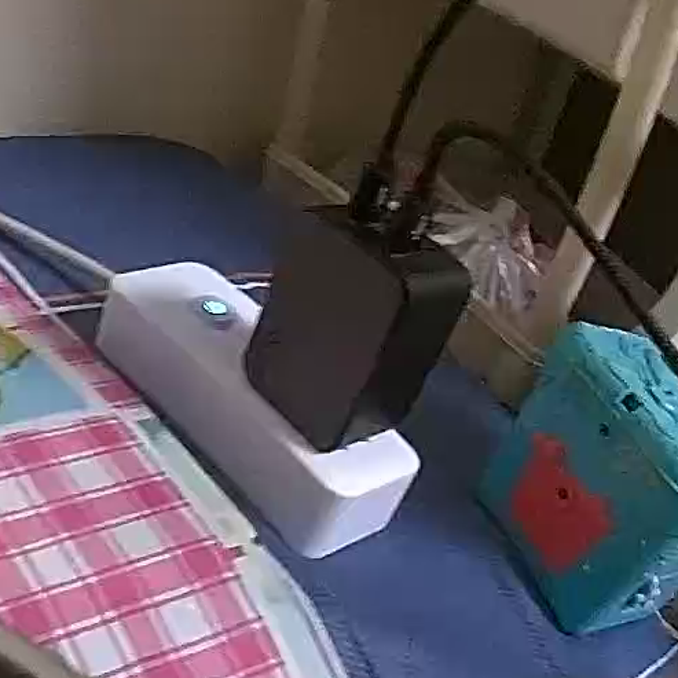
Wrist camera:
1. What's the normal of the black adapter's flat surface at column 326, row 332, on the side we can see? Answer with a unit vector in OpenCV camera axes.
(-0.56, 0.20, -0.80)
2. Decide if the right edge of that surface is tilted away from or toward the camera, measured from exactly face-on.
toward
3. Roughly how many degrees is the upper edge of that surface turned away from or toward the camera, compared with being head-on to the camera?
toward by 14°
